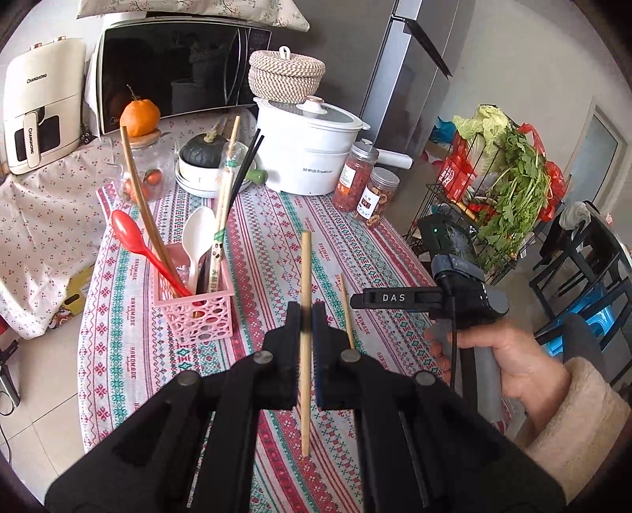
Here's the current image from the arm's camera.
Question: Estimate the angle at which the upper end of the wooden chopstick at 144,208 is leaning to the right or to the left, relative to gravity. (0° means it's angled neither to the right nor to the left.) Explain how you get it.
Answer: Ends: upper 121,126; lower 179,288
Axis, lower to upper (right, down, forward): (-0.06, -0.80, -0.59)
Up: (0.26, -0.67, -0.69)
Result: To the left by 9°

